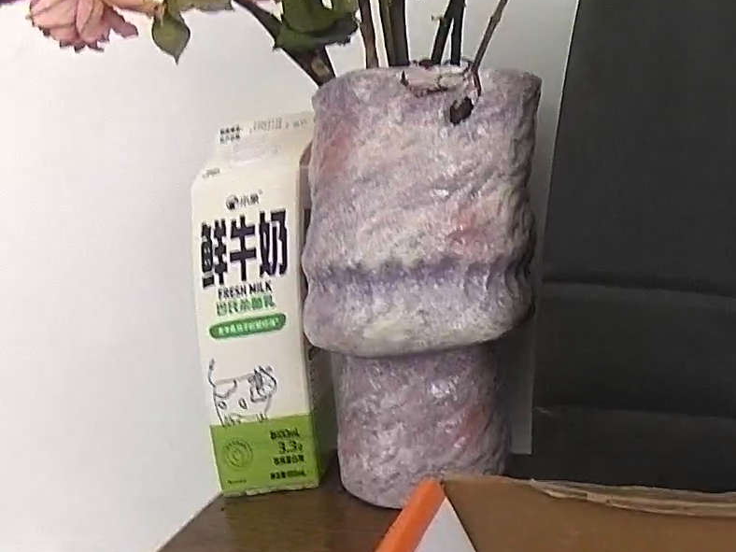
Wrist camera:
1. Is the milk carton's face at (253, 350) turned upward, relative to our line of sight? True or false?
false
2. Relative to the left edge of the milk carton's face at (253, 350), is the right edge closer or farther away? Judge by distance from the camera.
closer
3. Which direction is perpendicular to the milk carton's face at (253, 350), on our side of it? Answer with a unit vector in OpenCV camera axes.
x=-0.18, y=0.11, z=-0.98
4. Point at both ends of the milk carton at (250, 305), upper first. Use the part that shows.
(258, 113) and (267, 497)
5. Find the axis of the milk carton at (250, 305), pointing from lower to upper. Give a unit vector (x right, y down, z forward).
x=-0.03, y=-1.00, z=-0.09
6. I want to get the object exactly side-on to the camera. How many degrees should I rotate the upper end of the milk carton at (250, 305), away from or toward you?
turn it 7 degrees away from me
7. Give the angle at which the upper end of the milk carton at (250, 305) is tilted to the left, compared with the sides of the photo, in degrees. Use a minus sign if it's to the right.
1
